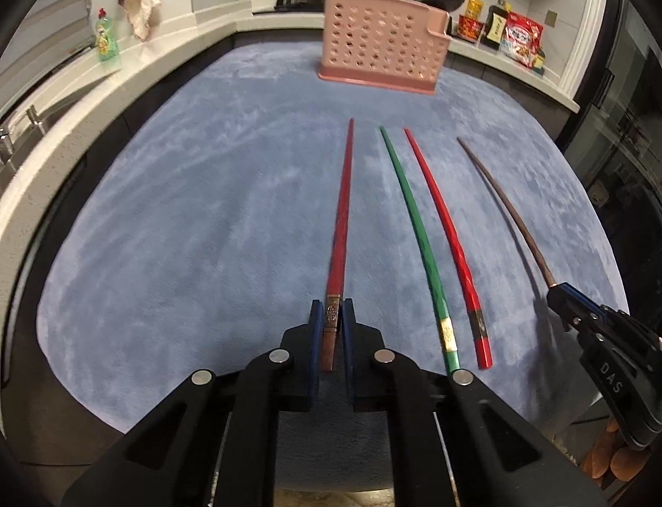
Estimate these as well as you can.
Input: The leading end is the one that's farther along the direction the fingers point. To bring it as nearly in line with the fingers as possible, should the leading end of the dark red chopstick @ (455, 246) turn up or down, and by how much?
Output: turn it 42° down
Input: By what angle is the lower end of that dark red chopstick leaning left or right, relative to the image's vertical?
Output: 19° right
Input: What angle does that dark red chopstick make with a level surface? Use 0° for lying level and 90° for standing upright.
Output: 1°
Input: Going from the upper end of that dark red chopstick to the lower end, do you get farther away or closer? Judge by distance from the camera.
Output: closer
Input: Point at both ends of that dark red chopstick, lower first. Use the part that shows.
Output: (486, 369) and (405, 128)
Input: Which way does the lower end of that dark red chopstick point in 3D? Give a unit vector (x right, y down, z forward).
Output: [0.06, 0.86, -0.50]
